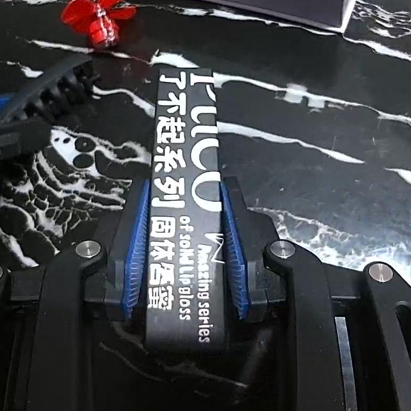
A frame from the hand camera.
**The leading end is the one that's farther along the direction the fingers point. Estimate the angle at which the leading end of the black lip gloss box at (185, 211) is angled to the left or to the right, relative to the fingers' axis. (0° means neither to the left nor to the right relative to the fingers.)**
0°.

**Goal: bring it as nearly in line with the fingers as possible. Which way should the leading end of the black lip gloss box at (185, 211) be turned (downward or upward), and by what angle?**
Turn it downward by 34°.

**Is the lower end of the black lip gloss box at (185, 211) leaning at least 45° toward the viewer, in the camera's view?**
Nope.

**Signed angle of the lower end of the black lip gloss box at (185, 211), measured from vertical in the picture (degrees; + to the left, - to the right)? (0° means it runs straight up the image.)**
0

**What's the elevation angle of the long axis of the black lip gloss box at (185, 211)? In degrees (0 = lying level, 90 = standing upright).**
1°.

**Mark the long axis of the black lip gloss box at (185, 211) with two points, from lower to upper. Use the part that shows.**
(185, 352) and (185, 68)

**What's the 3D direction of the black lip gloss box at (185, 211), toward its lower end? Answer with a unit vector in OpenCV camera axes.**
(0.03, 0.92, -0.38)

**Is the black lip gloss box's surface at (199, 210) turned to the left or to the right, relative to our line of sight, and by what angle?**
0°.

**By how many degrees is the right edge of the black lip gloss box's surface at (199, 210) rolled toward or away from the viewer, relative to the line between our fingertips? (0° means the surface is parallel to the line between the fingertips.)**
Toward the viewer by 2°.

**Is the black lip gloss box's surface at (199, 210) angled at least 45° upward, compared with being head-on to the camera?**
Nope.

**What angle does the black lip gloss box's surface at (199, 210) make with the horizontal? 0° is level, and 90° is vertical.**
11°.

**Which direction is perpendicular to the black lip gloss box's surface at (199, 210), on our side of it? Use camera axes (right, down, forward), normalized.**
(0.02, -0.38, -0.92)

